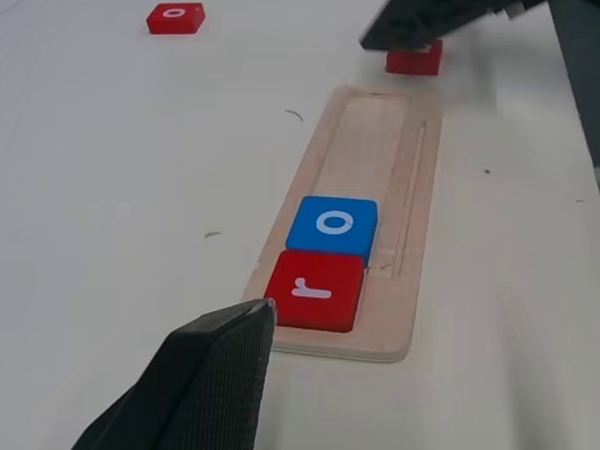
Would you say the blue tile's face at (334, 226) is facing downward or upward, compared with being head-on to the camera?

up

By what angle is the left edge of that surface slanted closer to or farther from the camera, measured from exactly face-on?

5 deg farther

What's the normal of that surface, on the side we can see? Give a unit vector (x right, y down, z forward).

(-0.10, -0.73, -0.68)

